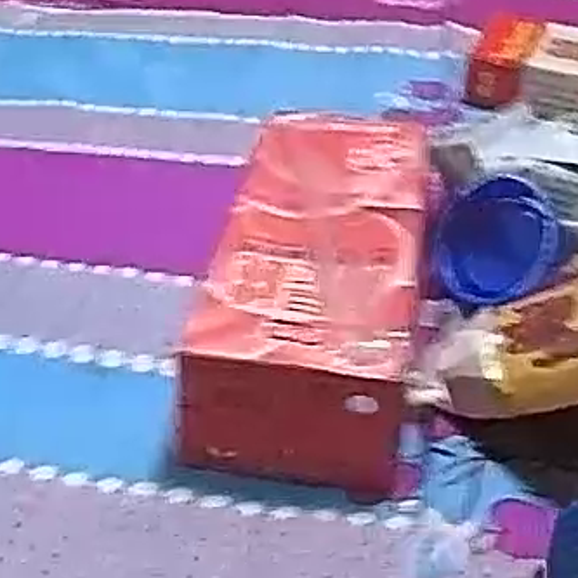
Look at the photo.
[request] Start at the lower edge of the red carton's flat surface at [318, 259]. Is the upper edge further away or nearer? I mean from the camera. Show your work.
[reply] Normal (right, down, forward): [0.00, -0.82, -0.58]
Result: Further away.
